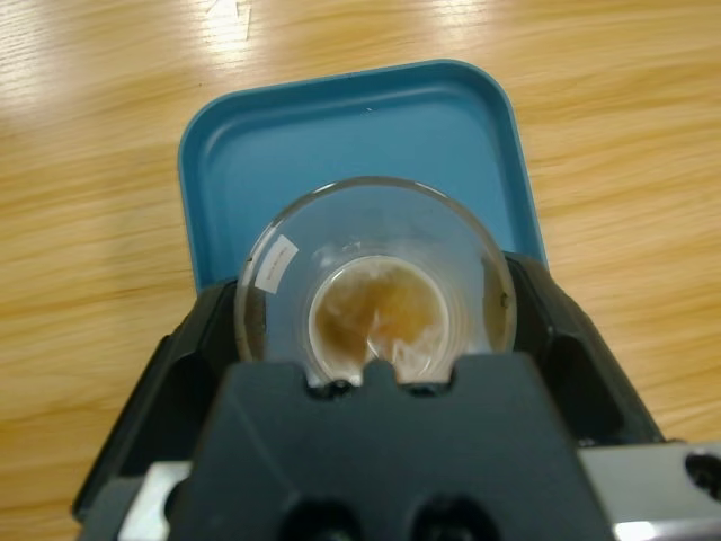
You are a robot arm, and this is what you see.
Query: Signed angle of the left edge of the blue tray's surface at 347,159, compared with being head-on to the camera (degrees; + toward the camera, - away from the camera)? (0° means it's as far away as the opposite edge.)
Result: -4
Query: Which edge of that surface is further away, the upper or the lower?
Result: Upper.
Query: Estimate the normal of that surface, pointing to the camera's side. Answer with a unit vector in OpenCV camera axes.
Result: (-0.02, -0.12, -0.99)
